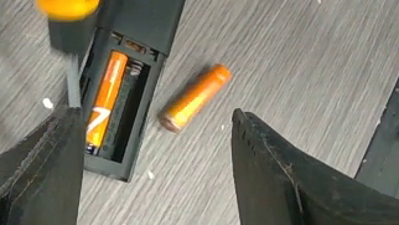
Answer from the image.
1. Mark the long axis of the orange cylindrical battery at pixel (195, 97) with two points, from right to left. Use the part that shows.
(226, 68) and (165, 127)
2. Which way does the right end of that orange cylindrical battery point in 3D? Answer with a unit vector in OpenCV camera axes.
(0.65, -0.64, 0.41)
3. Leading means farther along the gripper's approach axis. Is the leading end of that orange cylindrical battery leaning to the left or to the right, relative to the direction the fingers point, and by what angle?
43 degrees right
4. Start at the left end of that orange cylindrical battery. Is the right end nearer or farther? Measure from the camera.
Farther
